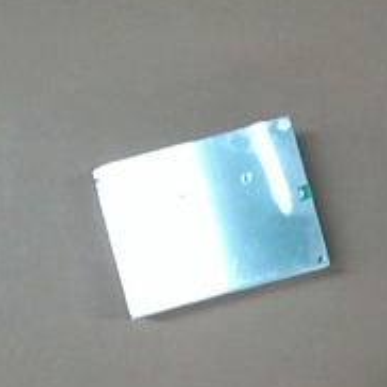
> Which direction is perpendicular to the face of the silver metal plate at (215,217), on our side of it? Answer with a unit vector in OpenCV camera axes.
(-0.11, -0.11, -0.99)
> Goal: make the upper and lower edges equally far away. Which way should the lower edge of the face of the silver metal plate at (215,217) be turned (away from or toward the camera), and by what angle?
Turn it 5° away from the camera
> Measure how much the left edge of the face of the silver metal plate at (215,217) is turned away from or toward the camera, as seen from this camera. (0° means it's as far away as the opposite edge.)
5° away
